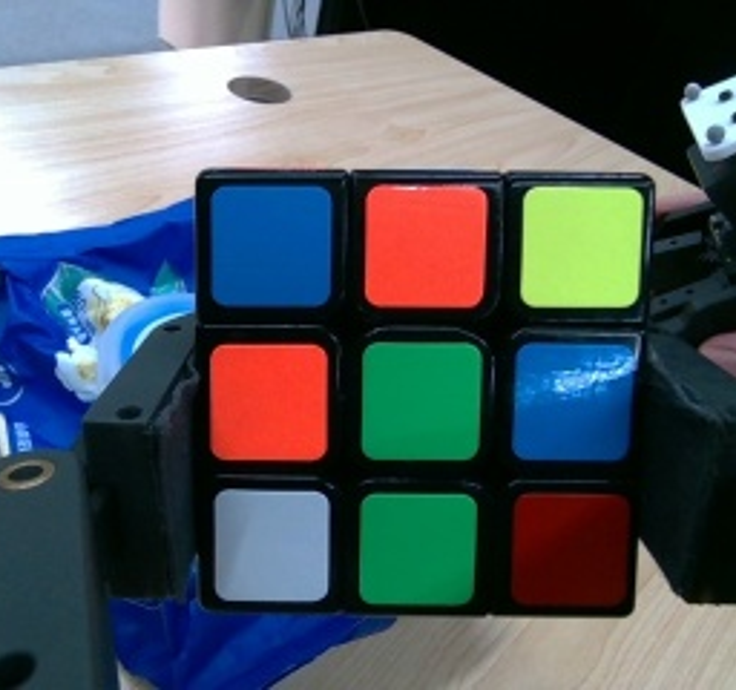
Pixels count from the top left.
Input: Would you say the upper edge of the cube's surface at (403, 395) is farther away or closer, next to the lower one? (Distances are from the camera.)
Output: closer
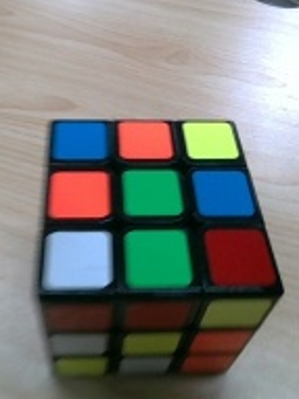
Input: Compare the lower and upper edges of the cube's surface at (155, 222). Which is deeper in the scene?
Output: upper
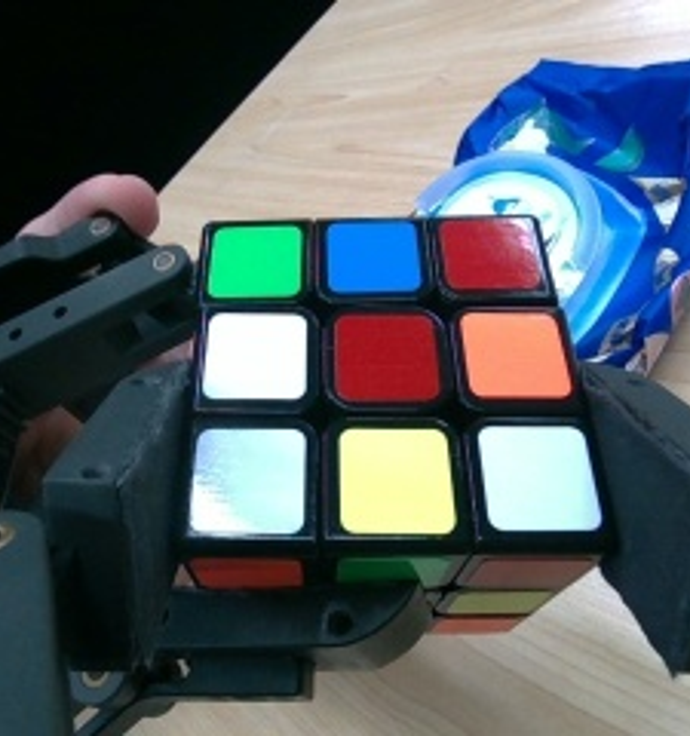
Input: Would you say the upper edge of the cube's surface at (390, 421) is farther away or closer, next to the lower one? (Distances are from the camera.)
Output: farther away
